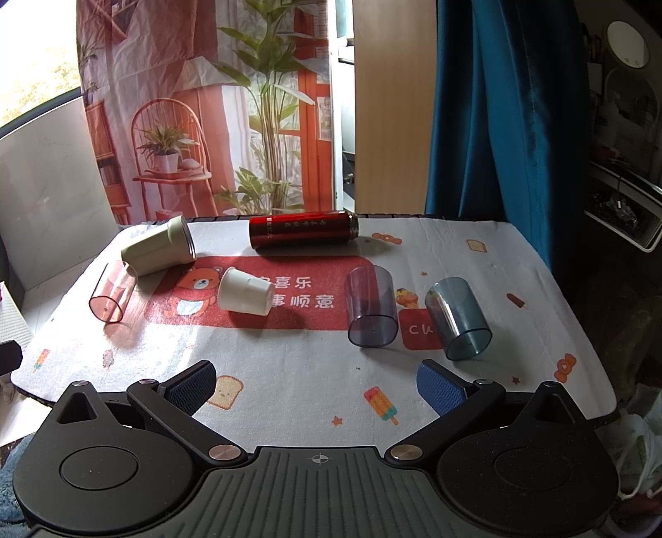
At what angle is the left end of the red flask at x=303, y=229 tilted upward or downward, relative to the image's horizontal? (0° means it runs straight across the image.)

Downward by 4 degrees

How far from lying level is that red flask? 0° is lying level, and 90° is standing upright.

1 degree

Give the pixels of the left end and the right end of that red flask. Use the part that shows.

x=249, y=234 and x=358, y=226

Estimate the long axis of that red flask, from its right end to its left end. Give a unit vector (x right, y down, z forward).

x=-0.99, y=0.08, z=-0.11

